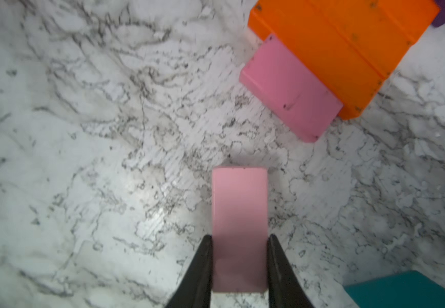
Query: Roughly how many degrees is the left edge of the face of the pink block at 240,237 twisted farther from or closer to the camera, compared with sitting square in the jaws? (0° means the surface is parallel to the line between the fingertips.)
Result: 2 deg closer.
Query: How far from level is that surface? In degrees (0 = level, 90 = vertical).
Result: 6 deg.
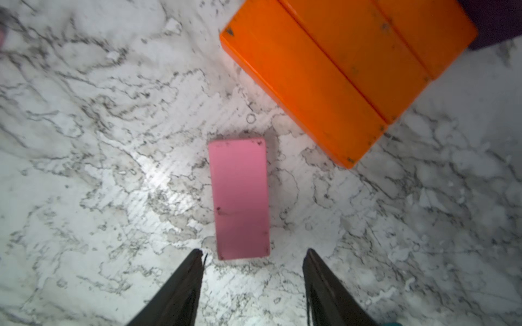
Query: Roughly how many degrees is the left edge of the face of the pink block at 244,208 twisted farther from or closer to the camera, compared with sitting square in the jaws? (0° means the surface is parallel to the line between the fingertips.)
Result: 6 deg closer.
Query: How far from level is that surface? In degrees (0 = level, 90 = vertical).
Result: 2 deg.
